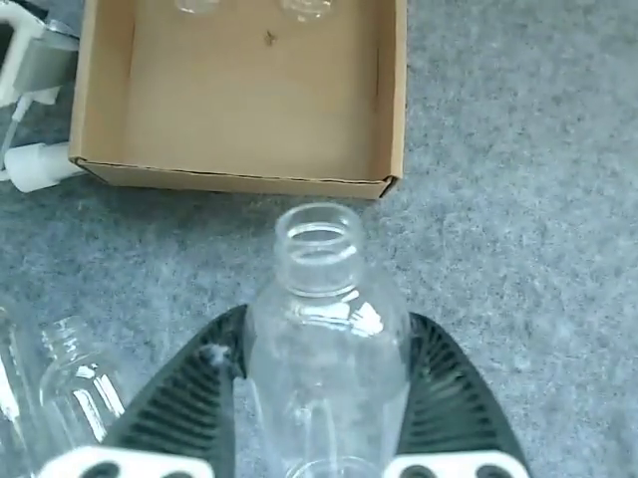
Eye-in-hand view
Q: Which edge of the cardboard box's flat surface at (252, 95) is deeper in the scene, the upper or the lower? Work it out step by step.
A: Normal (right, down, forward): x=0.03, y=-0.16, z=-0.99
Result: Upper
